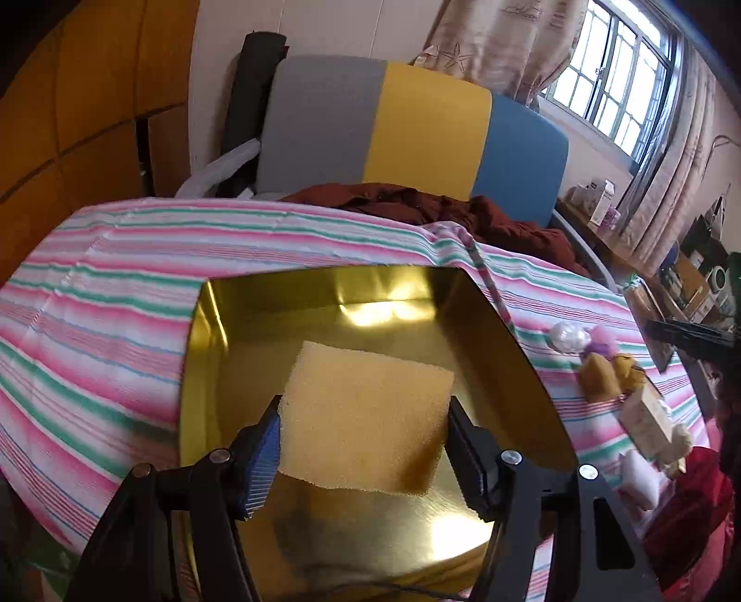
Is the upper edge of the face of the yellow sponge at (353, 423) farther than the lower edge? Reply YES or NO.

YES

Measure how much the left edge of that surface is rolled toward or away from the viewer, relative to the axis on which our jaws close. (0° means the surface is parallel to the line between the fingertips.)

0 deg.

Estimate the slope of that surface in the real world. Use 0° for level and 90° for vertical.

10 deg.

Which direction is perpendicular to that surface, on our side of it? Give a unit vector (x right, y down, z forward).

(0.04, -0.65, -0.75)

